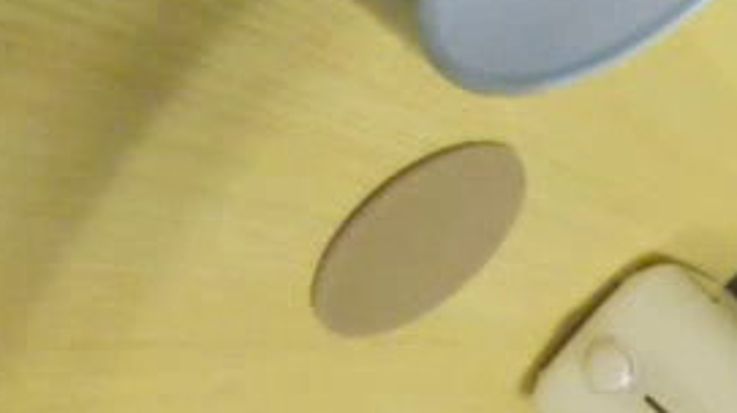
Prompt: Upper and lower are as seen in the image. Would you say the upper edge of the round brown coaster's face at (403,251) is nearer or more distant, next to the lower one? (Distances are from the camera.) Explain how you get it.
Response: Normal (right, down, forward): (0.44, 0.62, -0.65)
Result: Nearer

